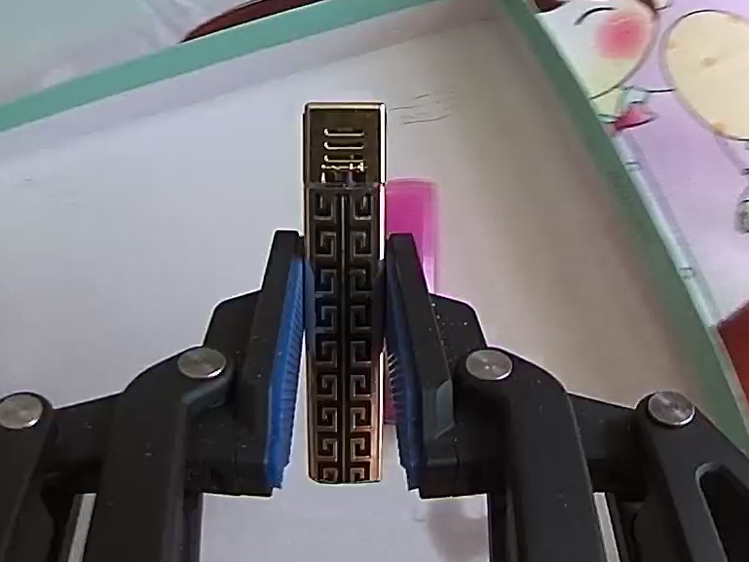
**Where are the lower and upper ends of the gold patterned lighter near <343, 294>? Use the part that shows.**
<346, 482> and <340, 103>

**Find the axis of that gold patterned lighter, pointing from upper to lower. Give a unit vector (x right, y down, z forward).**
(0.01, 0.98, 0.18)

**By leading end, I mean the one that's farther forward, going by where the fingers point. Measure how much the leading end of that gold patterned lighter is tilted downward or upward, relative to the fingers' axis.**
67° up

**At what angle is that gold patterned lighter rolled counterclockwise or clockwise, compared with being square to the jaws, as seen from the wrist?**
1° CCW

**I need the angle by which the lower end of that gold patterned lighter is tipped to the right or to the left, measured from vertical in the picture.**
1° right

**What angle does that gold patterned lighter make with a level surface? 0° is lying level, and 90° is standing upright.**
33°

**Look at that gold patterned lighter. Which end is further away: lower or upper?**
Lower

